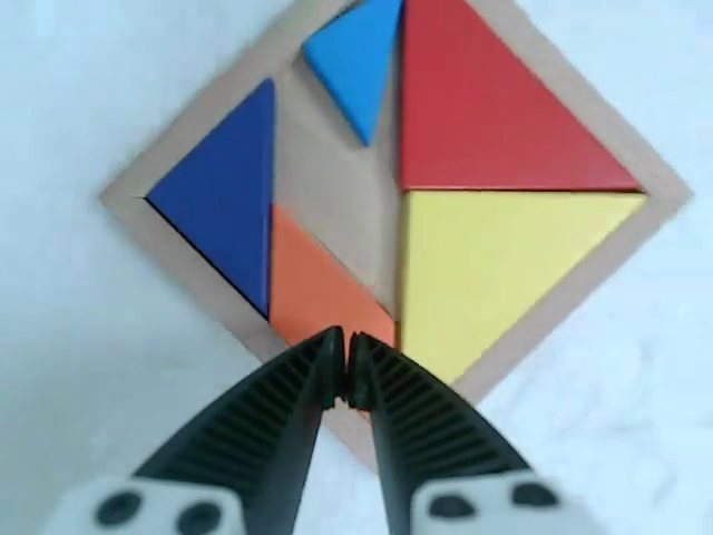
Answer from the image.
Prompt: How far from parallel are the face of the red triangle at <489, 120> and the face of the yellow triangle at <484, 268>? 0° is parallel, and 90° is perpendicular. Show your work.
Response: Normal (right, down, forward): (0.04, 0.01, -1.00)
Other normal: (0.03, 0.03, -1.00)
Result: 1°

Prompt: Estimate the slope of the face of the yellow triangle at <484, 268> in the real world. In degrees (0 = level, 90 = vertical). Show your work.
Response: Normal (right, down, forward): (0.03, 0.03, -1.00)
Up: (0.03, 0.02, -1.00)
Result: 1°

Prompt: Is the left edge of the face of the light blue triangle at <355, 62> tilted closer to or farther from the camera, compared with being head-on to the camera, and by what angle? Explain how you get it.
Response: Normal (right, down, forward): (-0.03, 0.03, -1.00)
Result: Farther from the camera by 2°

